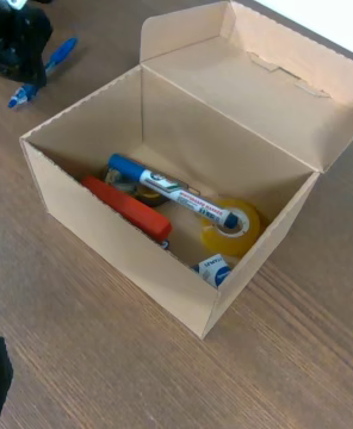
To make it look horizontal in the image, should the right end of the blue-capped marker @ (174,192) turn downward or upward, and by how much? turn it 28° upward
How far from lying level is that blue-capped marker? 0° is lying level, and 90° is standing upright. 3°
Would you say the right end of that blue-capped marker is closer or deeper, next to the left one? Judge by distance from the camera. closer
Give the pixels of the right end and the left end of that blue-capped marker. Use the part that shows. (237,225) and (110,158)
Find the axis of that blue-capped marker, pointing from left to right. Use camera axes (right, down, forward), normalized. (0.84, 0.45, -0.31)
